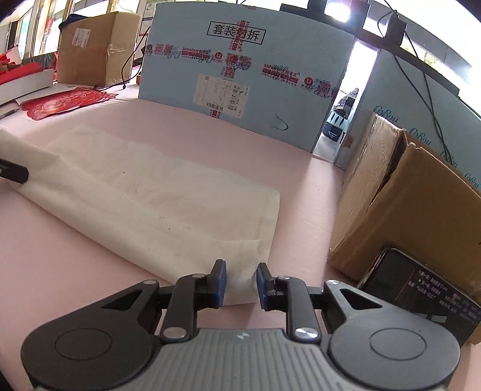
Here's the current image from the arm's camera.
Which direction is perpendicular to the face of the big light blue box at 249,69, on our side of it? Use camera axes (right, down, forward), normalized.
(-0.34, 0.44, -0.83)
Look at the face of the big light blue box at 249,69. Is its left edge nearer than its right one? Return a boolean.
false
